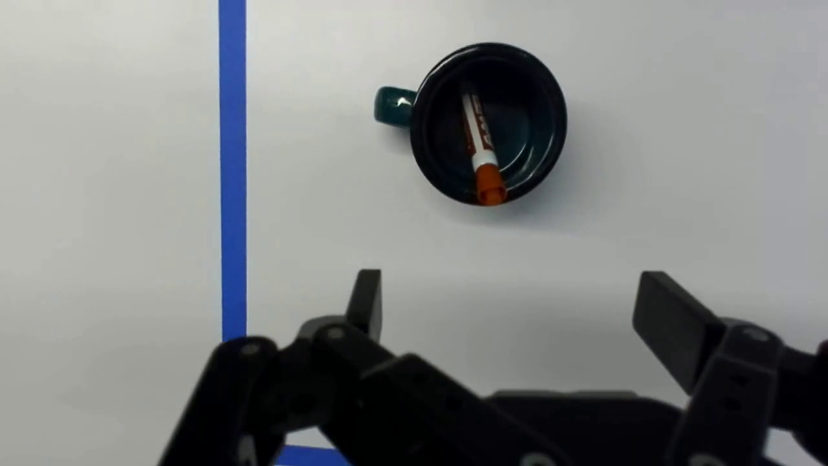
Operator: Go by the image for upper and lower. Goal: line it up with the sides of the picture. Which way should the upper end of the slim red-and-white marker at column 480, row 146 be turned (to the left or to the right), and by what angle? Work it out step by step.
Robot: Ends: upper column 465, row 85; lower column 494, row 205
Result: Turn it 14° right
